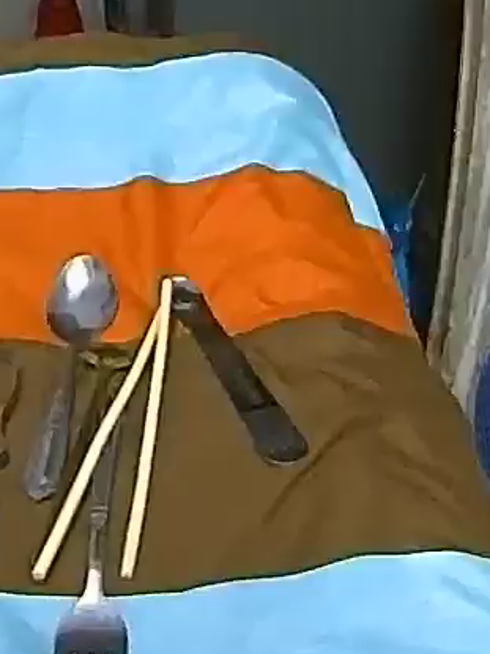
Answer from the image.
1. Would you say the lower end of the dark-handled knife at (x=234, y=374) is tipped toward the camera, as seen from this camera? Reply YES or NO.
YES
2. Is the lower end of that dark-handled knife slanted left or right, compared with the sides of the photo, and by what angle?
right by 34 degrees
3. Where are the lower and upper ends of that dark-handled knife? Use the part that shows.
(x=296, y=467) and (x=171, y=280)
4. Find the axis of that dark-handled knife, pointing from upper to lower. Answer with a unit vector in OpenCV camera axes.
[0.38, 0.51, -0.77]
